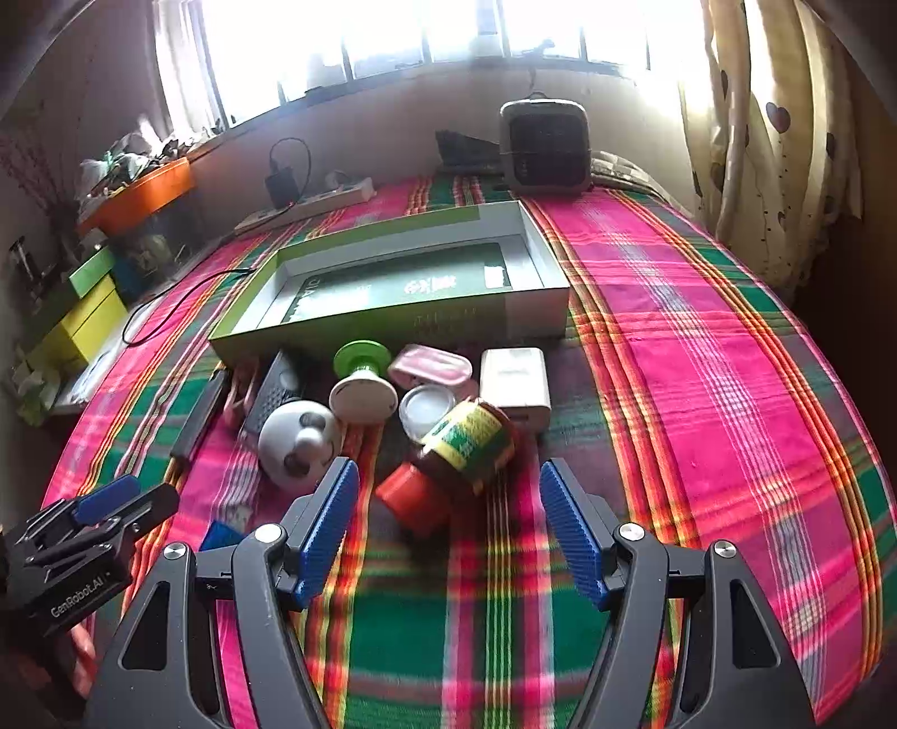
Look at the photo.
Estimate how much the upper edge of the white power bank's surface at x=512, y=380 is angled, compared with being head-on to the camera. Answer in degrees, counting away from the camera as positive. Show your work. Normal (right, down, forward): x=-0.15, y=-0.72, z=-0.67
Result: 44
